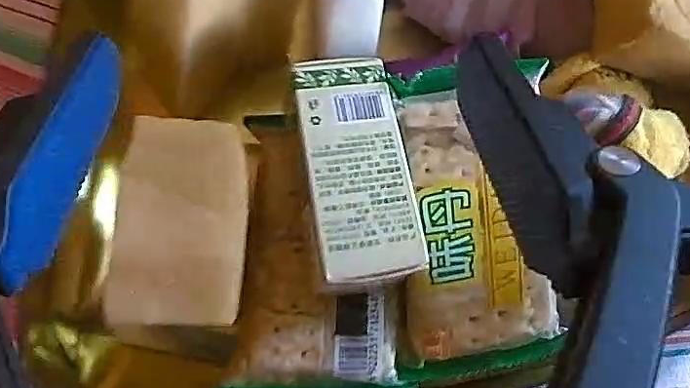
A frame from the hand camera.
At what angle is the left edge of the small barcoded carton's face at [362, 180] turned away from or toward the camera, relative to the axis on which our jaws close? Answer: 5 degrees toward
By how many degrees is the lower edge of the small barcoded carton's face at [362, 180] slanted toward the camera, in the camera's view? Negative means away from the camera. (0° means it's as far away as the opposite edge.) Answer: 18
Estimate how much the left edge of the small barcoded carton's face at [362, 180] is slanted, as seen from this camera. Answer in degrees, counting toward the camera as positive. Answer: 12
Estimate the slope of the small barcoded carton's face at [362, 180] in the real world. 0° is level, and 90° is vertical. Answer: 6 degrees
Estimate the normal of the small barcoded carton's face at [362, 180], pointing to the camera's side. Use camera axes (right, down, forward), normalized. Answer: (0.18, -0.29, -0.94)
